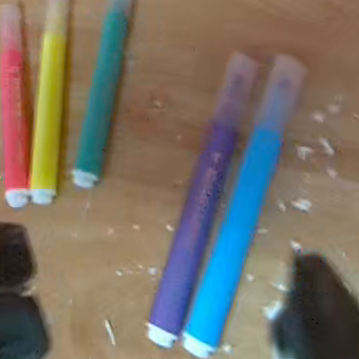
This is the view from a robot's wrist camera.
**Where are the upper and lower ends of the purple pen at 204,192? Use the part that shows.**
245,55 and 158,345

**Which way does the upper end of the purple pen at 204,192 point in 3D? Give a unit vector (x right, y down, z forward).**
x=0.35, y=-0.93, z=0.13

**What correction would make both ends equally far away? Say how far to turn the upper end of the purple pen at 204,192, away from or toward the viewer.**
turn it 7° toward the viewer

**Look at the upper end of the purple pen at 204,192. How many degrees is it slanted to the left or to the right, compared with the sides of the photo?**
17° right

